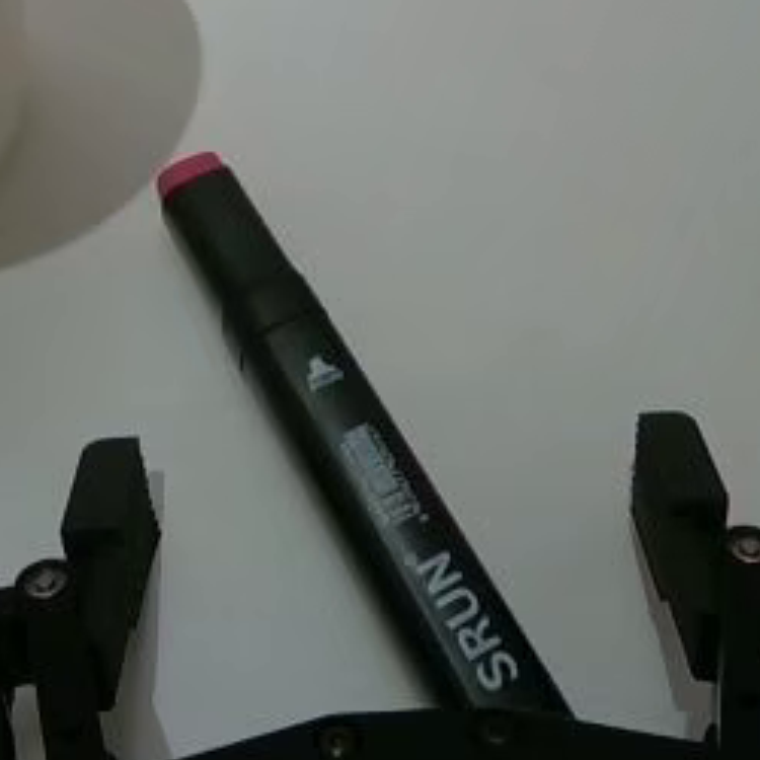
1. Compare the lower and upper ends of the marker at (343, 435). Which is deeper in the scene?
the upper end
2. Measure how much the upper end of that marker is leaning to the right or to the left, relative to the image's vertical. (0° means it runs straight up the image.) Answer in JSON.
{"direction": "left", "degrees": 30}
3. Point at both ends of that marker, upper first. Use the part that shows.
(181, 158) and (523, 742)
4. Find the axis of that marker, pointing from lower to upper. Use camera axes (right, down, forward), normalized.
[-0.50, -0.79, 0.36]
